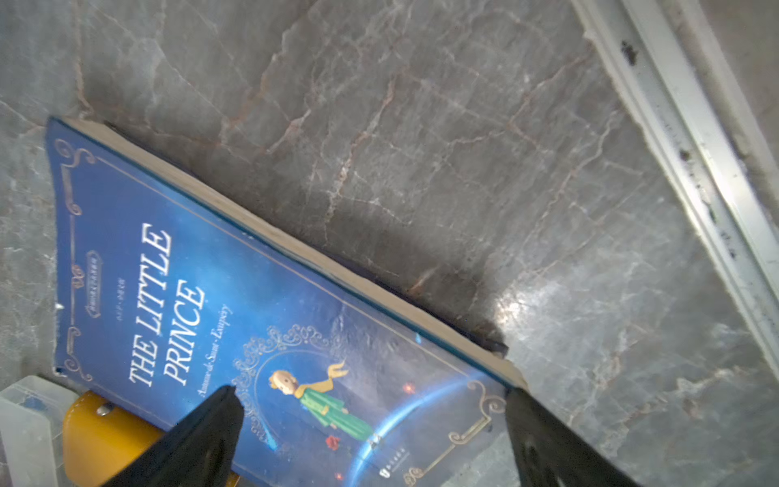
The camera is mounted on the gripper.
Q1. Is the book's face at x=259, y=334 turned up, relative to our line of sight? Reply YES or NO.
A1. NO

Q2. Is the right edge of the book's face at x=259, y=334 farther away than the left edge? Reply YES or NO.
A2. NO

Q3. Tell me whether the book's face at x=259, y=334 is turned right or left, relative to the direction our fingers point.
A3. Left.

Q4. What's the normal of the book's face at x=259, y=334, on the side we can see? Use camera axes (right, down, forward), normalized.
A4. (-0.17, 0.37, -0.91)

